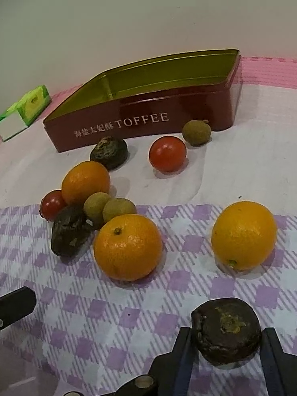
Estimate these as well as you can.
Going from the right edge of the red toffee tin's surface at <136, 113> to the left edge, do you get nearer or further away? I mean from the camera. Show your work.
Normal (right, down, forward): x=-0.28, y=0.72, z=-0.63
Result: further away

